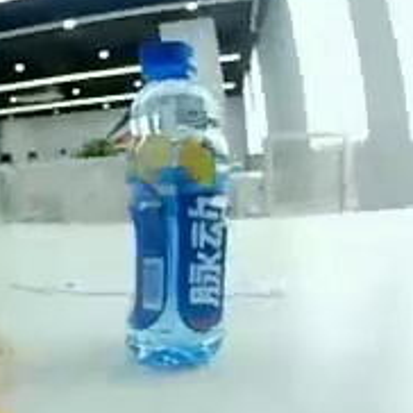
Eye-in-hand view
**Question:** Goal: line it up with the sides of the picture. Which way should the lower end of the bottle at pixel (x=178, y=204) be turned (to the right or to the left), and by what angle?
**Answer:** Turn it 1 degree left.

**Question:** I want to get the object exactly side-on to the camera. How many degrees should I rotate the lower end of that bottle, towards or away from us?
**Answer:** Turn it 3 degrees towards us.

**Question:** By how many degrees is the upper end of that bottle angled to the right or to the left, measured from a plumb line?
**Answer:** 1 degree right.

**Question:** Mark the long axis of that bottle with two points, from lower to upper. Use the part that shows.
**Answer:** (x=169, y=368) and (x=165, y=40)

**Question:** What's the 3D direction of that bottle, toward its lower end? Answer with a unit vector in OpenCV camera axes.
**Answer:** x=0.02, y=1.00, z=0.06

